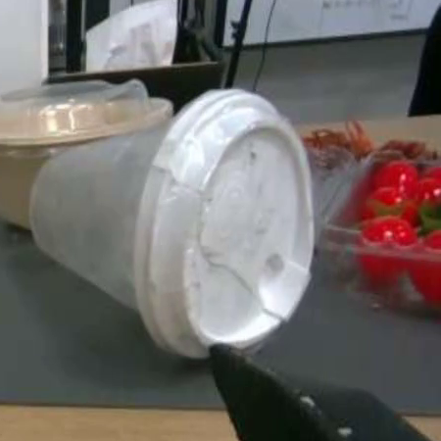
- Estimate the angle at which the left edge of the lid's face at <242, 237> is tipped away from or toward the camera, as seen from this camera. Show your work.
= Normal (right, down, forward): (0.73, 0.12, -0.67)
Result: toward by 50 degrees
